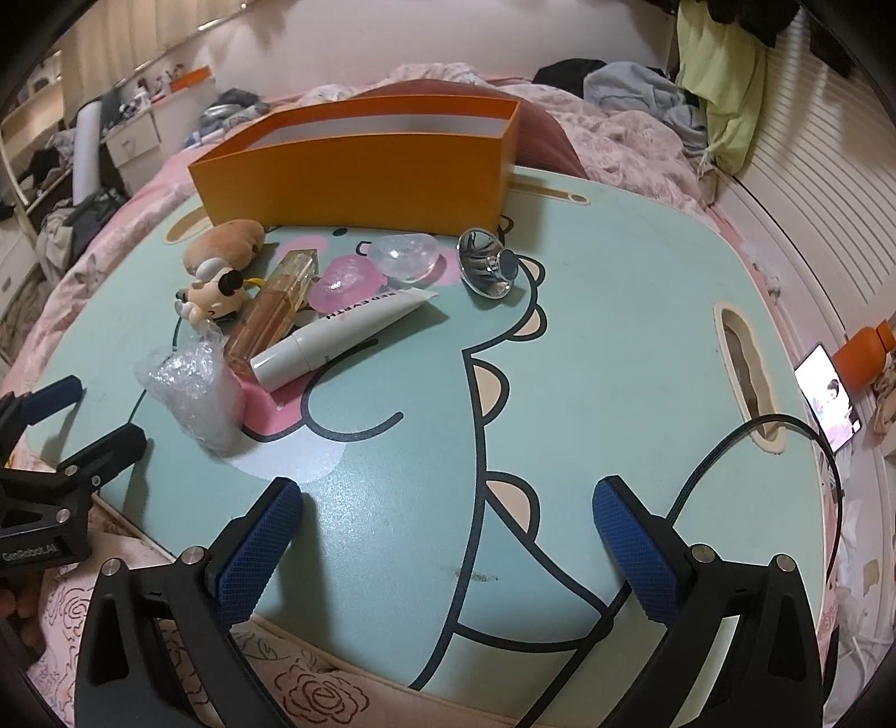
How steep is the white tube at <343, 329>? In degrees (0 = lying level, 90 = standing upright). 0°
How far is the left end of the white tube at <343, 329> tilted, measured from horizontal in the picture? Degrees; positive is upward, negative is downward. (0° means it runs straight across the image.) -28
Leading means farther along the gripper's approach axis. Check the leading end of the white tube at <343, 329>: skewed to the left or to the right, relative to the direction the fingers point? right
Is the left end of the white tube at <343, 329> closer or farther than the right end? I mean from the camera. closer
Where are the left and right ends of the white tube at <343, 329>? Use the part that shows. <256, 378> and <432, 285>
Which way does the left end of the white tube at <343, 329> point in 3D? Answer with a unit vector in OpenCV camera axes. [-0.80, 0.47, -0.36]
